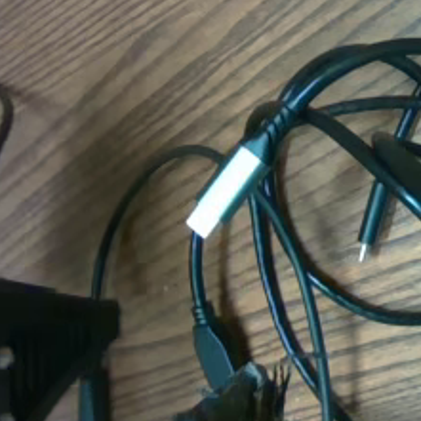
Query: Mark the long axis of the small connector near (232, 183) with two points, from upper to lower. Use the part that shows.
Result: (269, 137) and (193, 232)
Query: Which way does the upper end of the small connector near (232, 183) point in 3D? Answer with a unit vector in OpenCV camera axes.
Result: x=0.55, y=-0.74, z=-0.40
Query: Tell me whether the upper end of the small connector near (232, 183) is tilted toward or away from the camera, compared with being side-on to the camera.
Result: toward the camera
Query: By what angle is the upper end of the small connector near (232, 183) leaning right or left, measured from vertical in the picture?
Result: 39 deg right
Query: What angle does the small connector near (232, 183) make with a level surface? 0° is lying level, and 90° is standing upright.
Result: 6 deg
